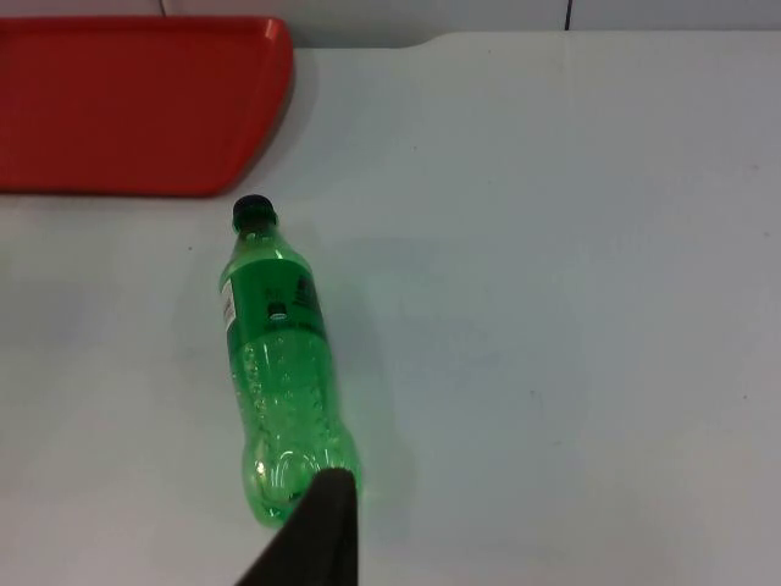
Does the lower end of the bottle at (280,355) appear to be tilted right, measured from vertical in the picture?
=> Yes
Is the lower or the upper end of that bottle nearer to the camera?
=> The lower end
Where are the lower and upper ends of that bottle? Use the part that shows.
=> (307,519) and (253,195)
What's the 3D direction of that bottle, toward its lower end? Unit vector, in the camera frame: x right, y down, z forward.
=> [0.22, 0.67, -0.70]
